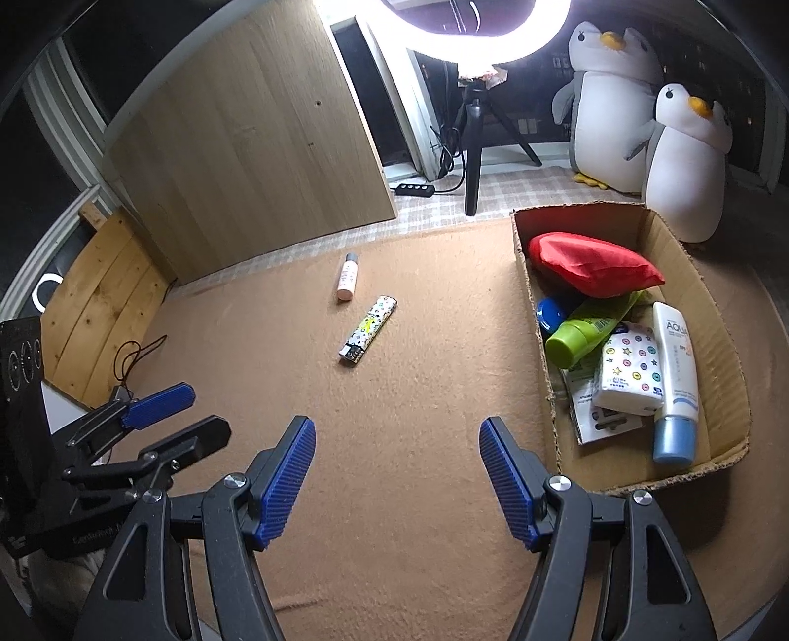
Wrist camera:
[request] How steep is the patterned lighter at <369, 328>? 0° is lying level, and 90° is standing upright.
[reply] 1°
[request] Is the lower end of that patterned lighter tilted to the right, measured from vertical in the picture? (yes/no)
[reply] no
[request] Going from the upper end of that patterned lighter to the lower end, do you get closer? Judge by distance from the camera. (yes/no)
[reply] yes
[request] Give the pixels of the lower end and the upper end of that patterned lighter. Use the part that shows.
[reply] <346, 360> and <392, 296>
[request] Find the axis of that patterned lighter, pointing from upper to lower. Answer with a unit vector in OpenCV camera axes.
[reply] (-0.53, 0.76, -0.36)
